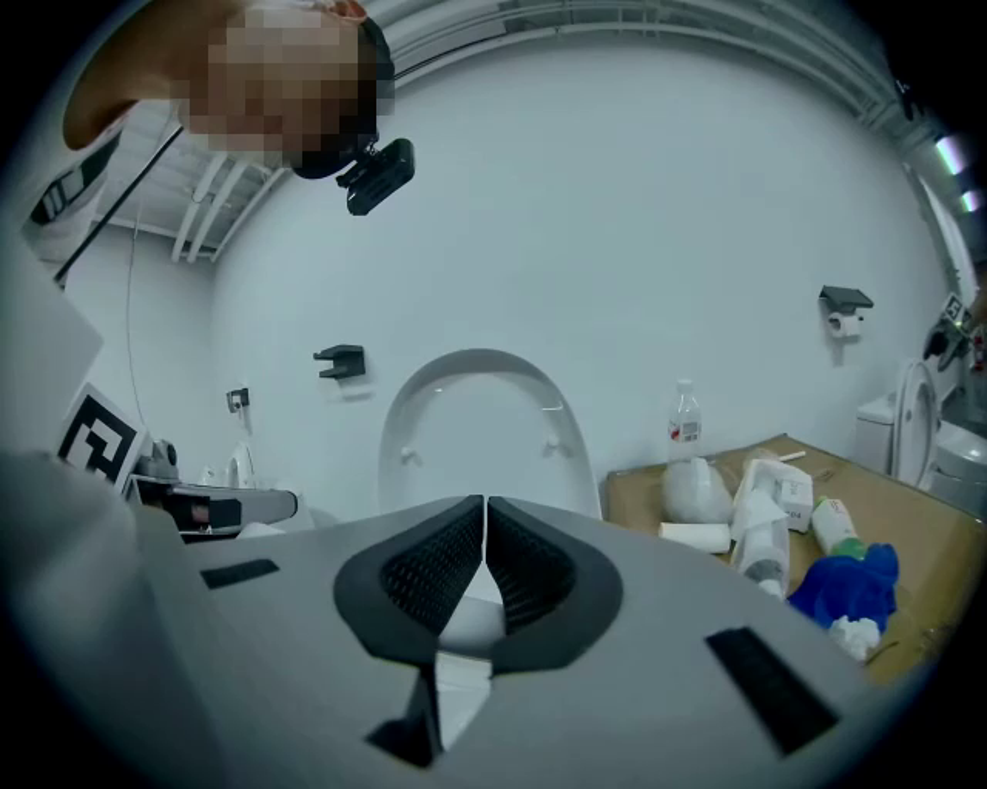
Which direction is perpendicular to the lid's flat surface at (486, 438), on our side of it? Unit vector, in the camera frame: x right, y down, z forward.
x=-0.21, y=-0.09, z=-0.97
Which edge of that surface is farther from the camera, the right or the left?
left
